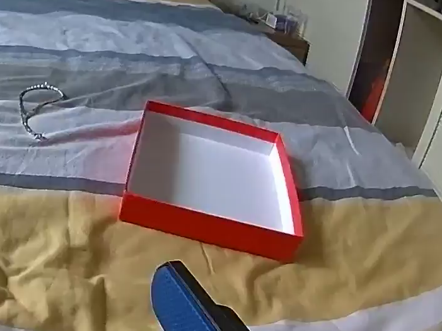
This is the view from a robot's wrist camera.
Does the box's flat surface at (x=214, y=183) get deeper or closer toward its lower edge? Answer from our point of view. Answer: Closer
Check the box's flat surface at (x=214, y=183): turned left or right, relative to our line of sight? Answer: Right
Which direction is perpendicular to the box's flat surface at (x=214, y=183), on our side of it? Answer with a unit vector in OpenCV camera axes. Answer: x=0.30, y=-0.78, z=-0.55
